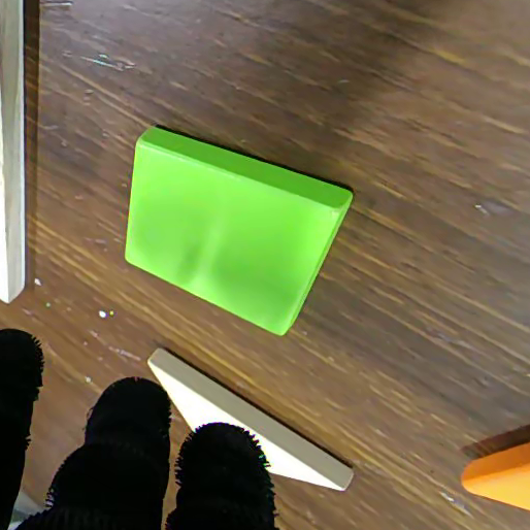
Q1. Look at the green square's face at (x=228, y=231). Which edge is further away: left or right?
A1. left

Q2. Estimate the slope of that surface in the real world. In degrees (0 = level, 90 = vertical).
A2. 1 degree

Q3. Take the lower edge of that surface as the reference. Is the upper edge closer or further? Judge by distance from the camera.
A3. closer

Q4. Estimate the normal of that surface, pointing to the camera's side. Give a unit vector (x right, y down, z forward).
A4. (-0.40, 0.62, -0.68)

